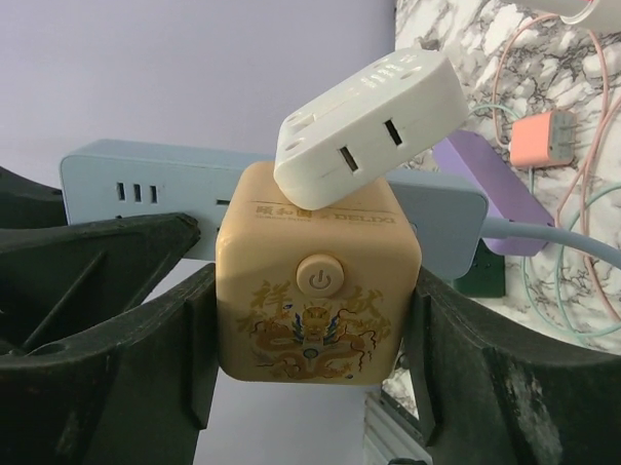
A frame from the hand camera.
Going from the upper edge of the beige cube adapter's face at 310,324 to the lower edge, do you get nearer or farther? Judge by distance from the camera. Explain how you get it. Normal (right, down, forward): [0.01, 0.45, -0.89]
Result: Farther
